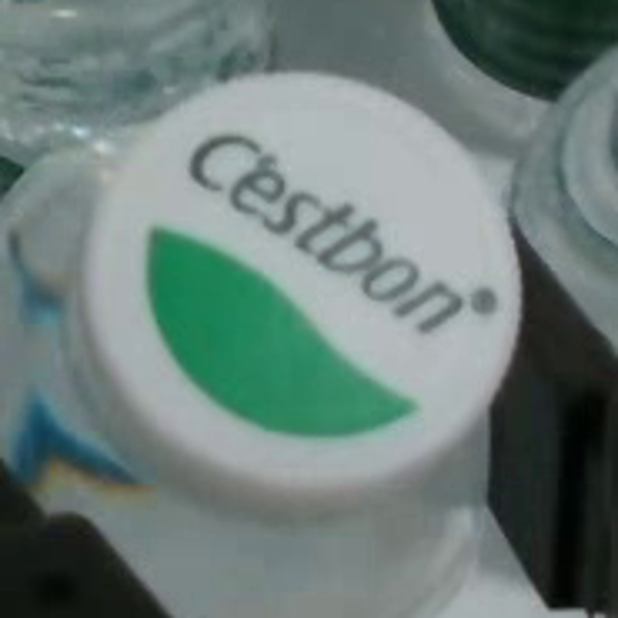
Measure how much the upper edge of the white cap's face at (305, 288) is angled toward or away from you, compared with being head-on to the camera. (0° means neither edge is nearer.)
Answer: away by 20 deg
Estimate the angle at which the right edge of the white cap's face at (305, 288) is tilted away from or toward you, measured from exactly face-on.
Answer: away by 5 deg
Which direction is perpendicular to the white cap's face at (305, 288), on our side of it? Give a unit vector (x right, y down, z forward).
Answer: x=0.09, y=-0.33, z=-0.94
